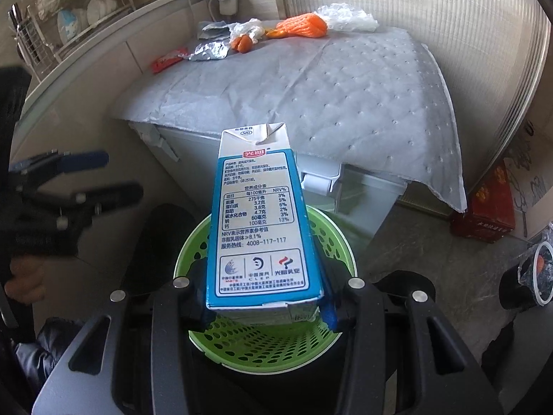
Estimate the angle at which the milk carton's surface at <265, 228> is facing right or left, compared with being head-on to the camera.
left by 8 deg
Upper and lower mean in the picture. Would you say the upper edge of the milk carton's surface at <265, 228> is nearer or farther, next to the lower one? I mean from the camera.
farther
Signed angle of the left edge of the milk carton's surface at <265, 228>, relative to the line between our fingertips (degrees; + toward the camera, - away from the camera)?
-6
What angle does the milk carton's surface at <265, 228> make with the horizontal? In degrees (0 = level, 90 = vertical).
10 deg
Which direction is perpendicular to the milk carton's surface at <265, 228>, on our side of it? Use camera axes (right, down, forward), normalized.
[-0.08, -0.59, -0.80]
